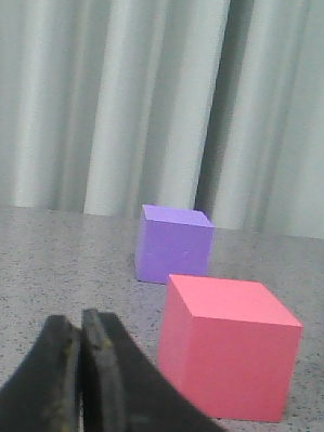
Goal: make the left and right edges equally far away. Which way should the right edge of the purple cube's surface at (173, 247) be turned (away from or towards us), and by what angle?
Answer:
turn it towards us by 8 deg
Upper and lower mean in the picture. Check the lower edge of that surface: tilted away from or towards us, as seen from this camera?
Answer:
away
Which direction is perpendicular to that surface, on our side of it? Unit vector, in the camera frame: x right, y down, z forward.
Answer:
[0.11, 0.26, -0.96]
